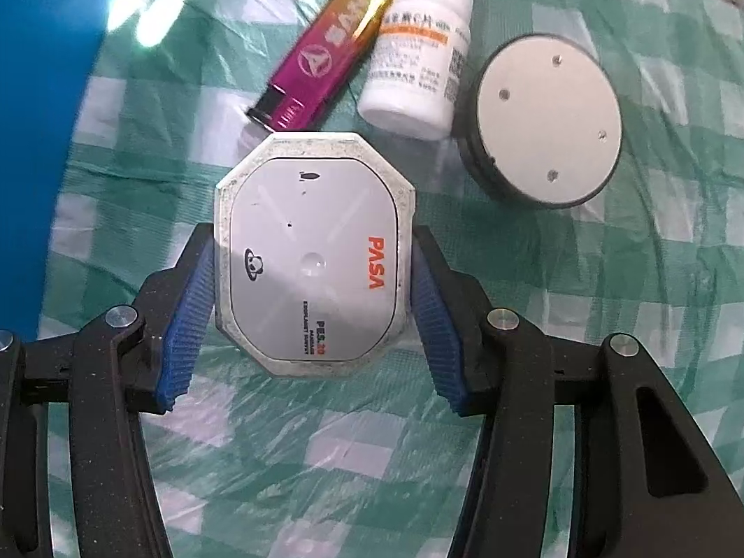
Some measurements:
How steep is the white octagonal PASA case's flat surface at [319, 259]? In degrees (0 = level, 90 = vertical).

1°

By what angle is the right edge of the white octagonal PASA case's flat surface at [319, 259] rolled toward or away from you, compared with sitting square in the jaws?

3° toward me

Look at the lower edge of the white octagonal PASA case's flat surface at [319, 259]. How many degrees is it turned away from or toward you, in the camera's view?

4° away from me

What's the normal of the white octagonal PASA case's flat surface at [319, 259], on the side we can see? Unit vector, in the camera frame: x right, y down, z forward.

[0.08, 0.12, -0.99]

